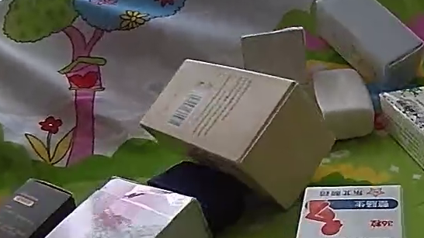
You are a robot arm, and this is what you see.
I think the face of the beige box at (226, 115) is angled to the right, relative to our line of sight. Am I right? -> no
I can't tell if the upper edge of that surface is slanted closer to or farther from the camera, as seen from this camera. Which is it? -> farther from the camera
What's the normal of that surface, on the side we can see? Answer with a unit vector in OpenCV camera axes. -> [-0.56, -0.57, -0.60]
